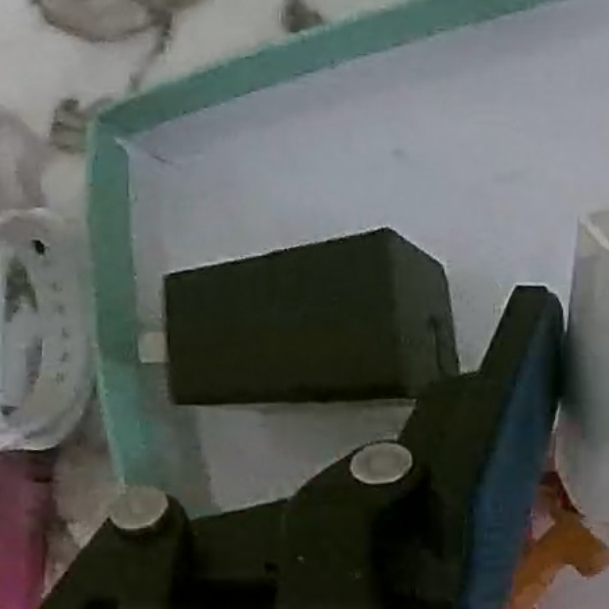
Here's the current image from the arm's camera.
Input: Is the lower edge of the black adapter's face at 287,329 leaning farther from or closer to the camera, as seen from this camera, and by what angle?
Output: 5 degrees closer to the camera
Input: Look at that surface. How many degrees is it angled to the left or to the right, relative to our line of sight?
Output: 28 degrees to the left
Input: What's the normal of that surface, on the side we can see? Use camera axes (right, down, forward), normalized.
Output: (-0.44, -0.10, -0.89)
